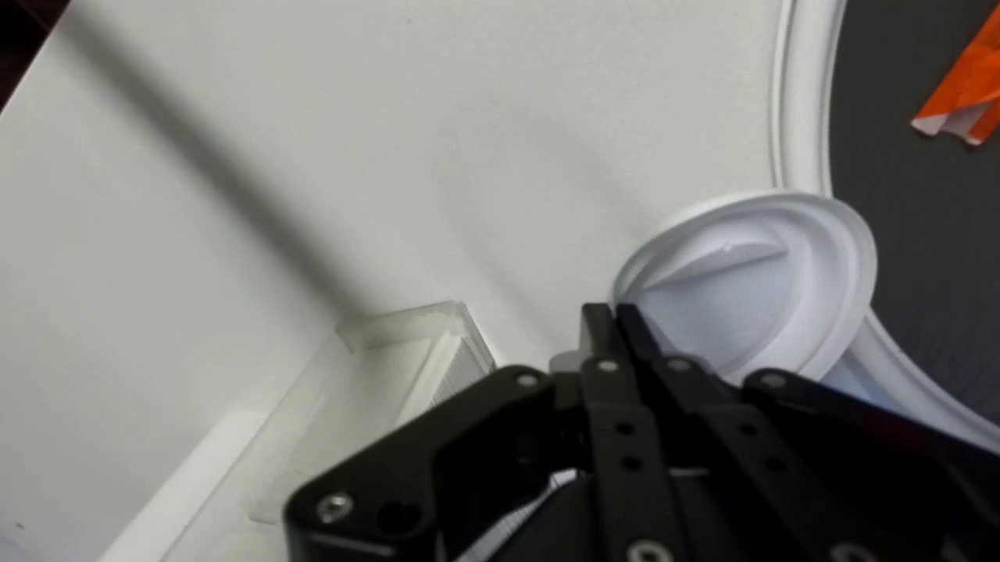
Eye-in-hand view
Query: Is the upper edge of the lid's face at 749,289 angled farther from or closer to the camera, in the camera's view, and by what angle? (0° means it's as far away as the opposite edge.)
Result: 39° closer to the camera
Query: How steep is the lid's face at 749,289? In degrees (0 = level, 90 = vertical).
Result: 16°
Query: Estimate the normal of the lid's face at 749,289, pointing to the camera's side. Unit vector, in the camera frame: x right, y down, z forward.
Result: [0.02, 0.58, -0.82]
